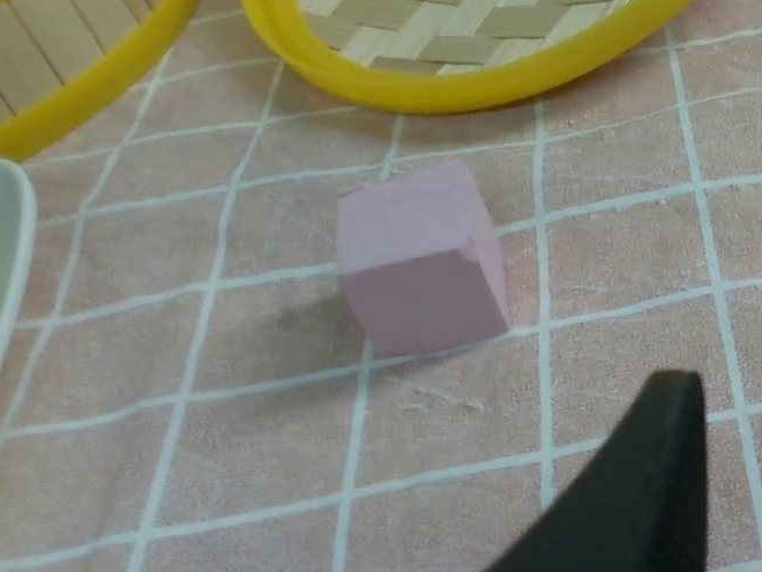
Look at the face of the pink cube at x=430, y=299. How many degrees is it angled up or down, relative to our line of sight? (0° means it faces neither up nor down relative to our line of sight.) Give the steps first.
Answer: Normal (right, down, forward): (-0.02, 0.72, -0.70)
Result: down by 47°
